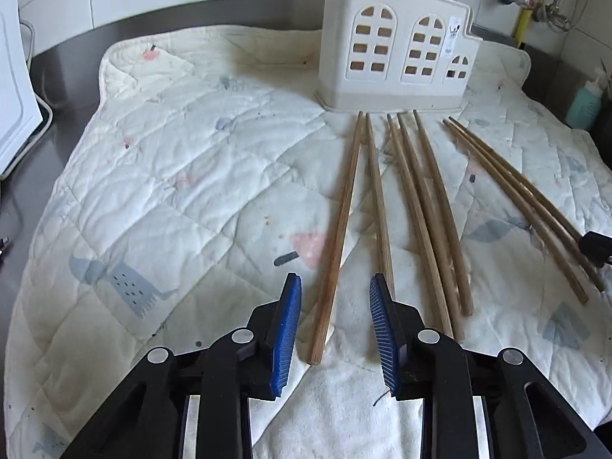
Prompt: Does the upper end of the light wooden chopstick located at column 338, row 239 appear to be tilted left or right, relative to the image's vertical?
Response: Right

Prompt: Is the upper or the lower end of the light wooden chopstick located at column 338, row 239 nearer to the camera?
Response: The lower end

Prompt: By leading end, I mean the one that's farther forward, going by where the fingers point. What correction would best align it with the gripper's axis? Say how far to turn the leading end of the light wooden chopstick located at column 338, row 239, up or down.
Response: Turn it down by 31°

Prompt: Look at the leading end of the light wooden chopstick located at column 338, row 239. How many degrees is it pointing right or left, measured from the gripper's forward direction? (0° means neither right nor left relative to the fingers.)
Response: Right by 10°

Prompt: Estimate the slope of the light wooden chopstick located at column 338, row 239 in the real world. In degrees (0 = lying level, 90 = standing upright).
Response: 1°

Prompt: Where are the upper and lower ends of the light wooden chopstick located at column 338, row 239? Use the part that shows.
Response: column 361, row 112 and column 314, row 365

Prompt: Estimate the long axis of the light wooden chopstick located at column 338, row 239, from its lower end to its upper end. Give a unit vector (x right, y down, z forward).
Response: x=0.22, y=-0.76, z=0.61

